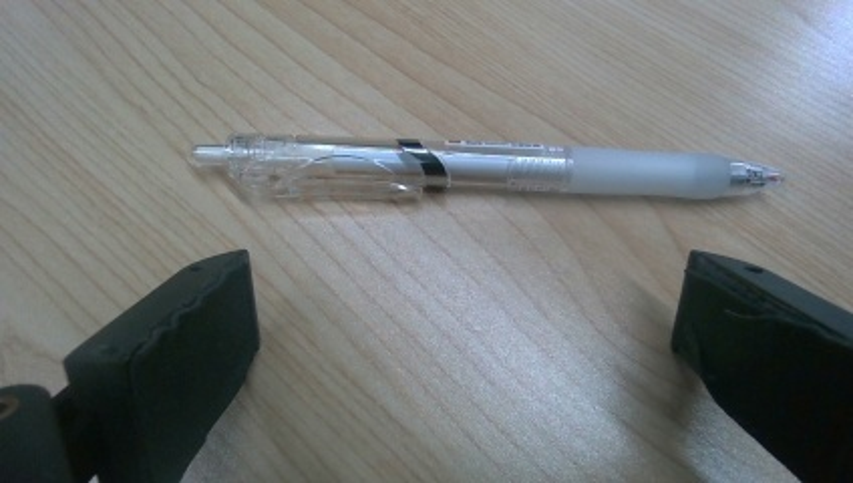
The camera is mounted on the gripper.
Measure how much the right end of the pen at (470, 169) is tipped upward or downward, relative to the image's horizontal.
0 degrees
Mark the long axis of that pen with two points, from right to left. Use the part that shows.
(784, 172) and (192, 167)
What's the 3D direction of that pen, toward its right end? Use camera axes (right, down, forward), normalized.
x=1.00, y=0.01, z=-0.04
